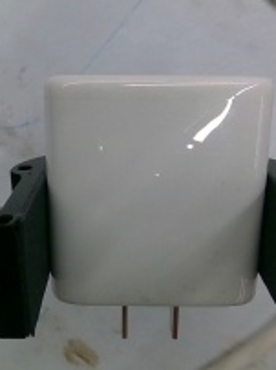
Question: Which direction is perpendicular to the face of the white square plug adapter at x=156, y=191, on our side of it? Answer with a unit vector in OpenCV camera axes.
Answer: [0.04, 0.23, -0.97]

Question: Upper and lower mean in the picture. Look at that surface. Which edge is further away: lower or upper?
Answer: The lower edge

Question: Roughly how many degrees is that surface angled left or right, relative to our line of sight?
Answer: Right by 5 degrees

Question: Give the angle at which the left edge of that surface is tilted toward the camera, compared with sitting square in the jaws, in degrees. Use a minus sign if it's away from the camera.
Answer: -1

